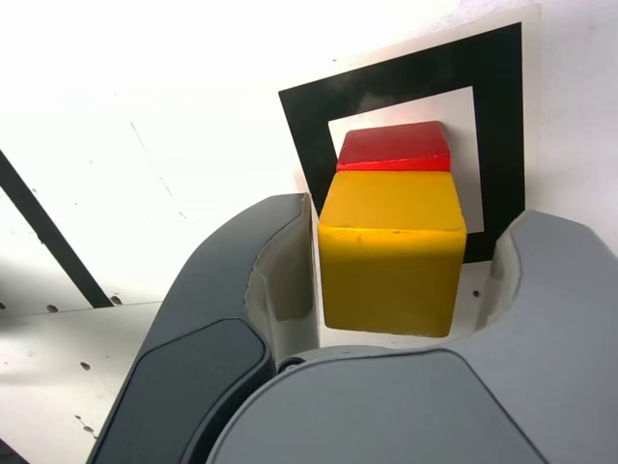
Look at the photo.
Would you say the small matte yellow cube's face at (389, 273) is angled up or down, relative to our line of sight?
down

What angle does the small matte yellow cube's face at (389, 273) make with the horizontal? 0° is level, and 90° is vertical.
6 degrees

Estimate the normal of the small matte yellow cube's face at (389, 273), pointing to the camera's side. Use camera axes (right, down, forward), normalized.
(-0.21, 0.44, -0.87)

